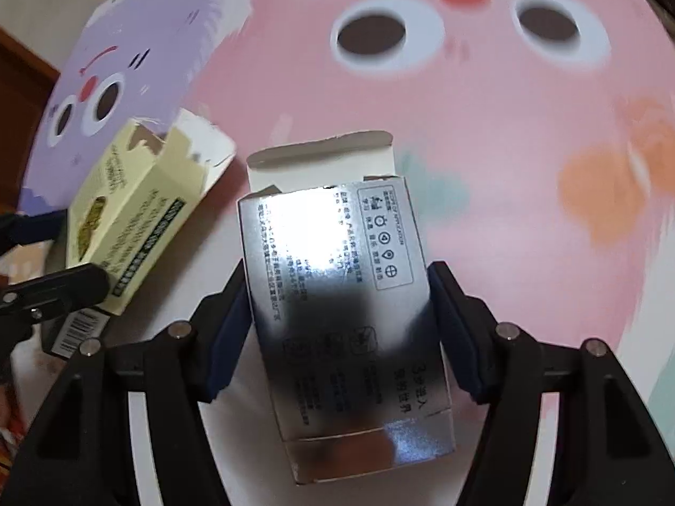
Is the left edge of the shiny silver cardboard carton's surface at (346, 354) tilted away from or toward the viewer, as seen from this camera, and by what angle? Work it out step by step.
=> Normal (right, down, forward): [0.03, -0.31, -0.95]
Result: 3 deg toward the viewer.
